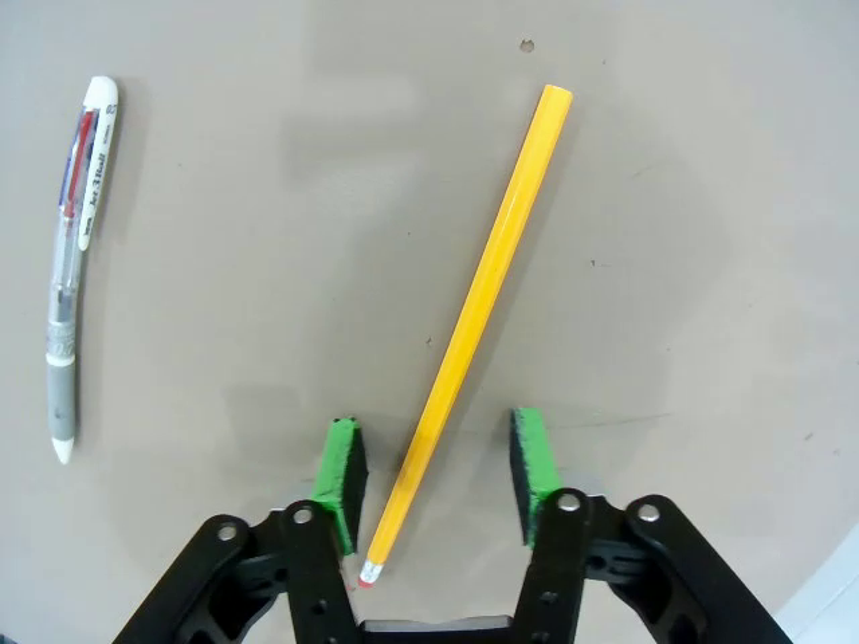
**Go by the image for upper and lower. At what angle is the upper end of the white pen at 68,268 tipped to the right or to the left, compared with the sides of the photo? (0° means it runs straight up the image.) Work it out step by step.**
Ends: upper 111,78; lower 62,463
Result: 7° to the right.

